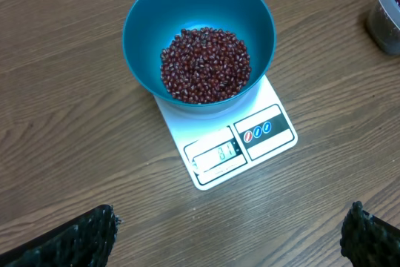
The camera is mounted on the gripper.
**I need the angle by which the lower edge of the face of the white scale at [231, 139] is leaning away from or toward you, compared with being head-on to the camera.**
7 deg toward

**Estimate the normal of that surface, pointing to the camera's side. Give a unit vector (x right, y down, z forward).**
[-0.05, -0.15, -0.99]

